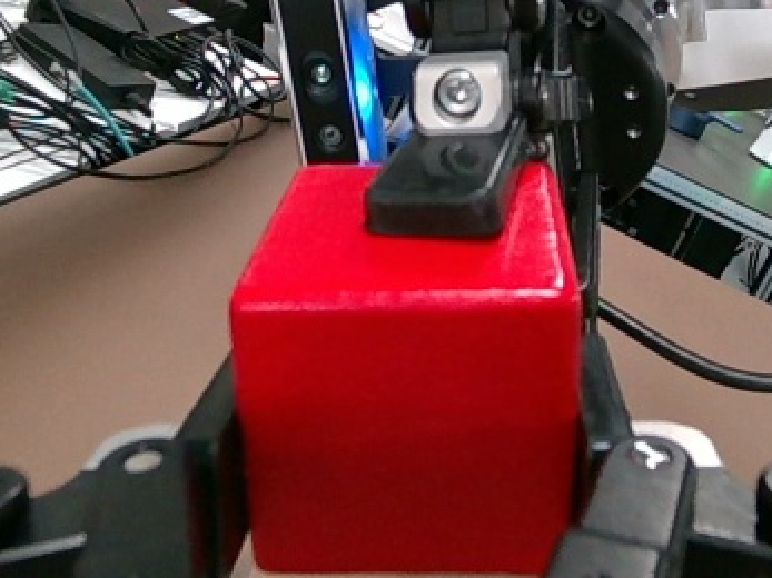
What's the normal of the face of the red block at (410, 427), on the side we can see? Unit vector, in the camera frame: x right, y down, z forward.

x=-0.12, y=0.47, z=-0.87

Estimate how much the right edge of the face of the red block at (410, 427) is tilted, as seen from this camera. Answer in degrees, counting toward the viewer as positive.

6

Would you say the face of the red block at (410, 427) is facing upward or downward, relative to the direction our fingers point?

down

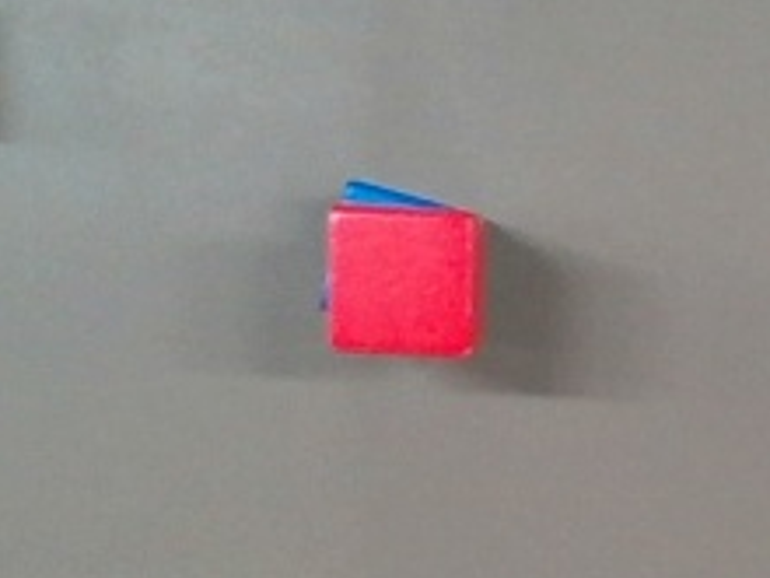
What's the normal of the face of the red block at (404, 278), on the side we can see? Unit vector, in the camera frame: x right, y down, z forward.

x=-0.20, y=0.14, z=-0.97

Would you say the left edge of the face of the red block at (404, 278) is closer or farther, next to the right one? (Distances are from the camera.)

farther

